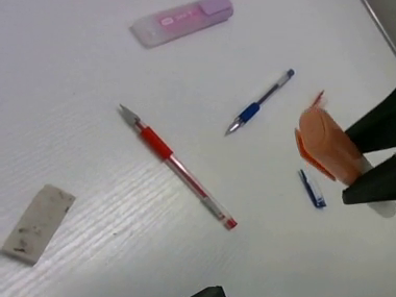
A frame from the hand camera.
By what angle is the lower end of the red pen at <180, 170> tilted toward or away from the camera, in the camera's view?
away by 1 degree

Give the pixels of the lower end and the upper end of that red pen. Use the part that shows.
<233, 228> and <120, 105>

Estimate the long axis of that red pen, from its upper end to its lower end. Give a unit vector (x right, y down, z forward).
(0.65, 0.76, 0.01)

